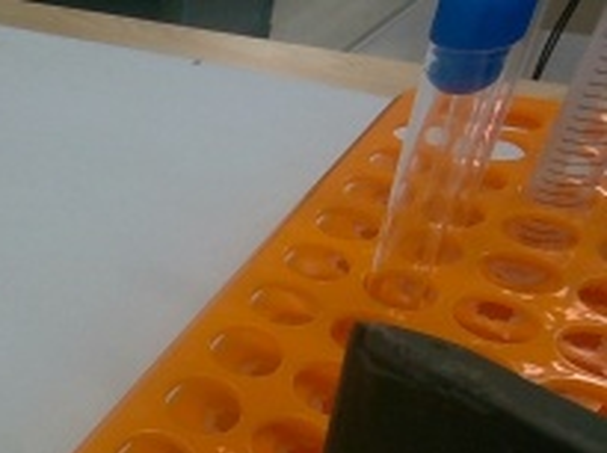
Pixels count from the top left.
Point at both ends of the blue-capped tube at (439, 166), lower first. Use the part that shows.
(391, 306) and (497, 0)
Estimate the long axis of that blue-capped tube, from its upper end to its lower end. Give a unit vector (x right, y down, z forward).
x=-0.05, y=0.67, z=0.74
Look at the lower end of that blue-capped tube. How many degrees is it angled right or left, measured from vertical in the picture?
Left by 19°.
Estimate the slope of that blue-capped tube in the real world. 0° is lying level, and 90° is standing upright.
74°.
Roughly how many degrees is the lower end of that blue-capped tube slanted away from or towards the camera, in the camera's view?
Away from the camera by 45°.
